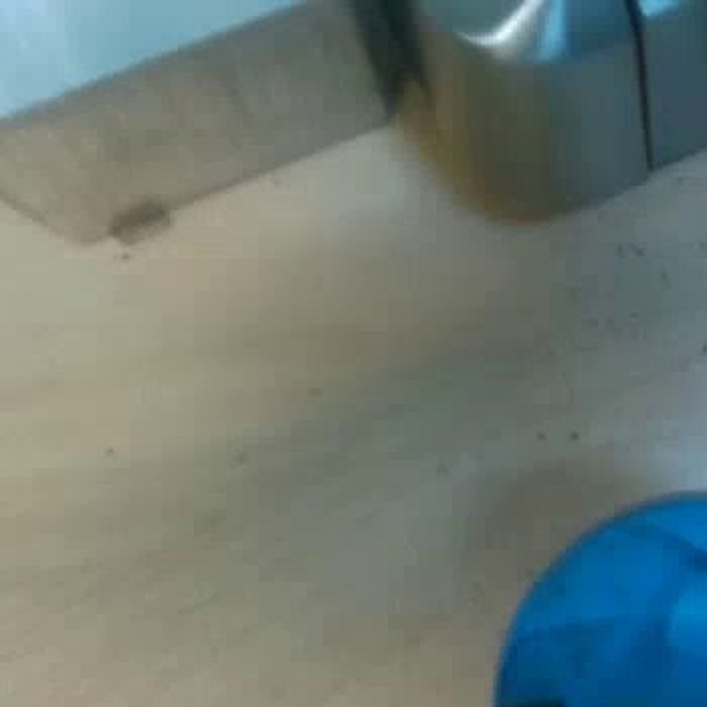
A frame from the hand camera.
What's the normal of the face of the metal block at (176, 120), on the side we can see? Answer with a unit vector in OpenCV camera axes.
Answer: x=0.38, y=0.91, z=-0.19
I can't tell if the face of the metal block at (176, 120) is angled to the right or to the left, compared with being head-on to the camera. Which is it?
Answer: Right
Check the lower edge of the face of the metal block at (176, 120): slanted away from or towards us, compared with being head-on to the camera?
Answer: Away
